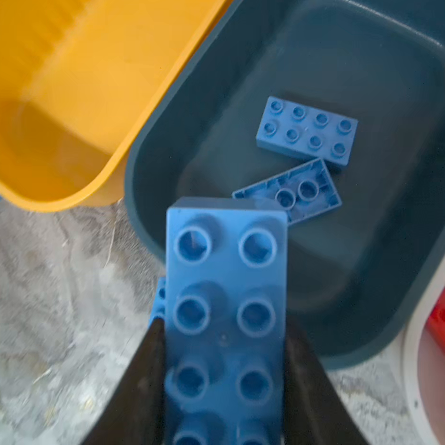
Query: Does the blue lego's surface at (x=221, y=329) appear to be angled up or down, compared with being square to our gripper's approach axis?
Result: Up.
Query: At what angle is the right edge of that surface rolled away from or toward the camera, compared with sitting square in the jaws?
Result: 4 deg toward.
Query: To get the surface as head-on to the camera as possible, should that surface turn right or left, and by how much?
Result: Turn it 4 deg right.
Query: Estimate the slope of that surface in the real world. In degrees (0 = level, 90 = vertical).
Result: 12 deg.
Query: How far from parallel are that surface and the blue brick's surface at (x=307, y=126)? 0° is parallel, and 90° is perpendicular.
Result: 13 deg.
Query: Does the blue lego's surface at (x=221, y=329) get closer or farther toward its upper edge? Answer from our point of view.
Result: Closer.
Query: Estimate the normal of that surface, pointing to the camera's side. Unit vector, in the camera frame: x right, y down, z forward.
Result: x=-0.07, y=0.11, z=-0.99
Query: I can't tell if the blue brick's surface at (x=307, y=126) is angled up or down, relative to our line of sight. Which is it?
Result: Up.
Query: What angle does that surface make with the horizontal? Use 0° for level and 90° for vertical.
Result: 1 deg.
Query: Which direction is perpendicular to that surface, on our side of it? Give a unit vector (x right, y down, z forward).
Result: x=-0.15, y=-0.10, z=-0.98
